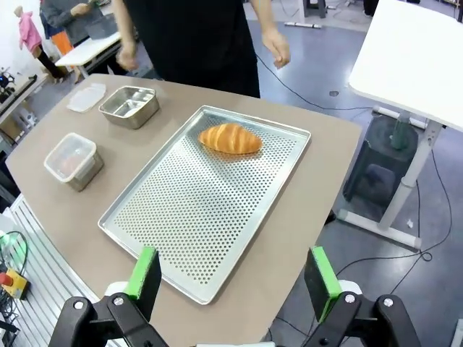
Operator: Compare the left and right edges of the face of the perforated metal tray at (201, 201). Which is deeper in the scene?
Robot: left
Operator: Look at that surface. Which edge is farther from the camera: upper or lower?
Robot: upper
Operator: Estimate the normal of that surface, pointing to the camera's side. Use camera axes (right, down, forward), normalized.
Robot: (-0.20, -0.61, -0.77)
